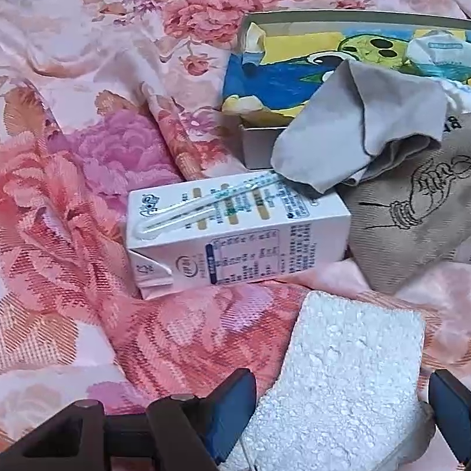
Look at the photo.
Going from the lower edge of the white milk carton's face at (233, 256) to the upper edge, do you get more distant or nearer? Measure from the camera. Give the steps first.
Normal (right, down, forward): (0.14, 0.53, -0.84)
Result: Nearer
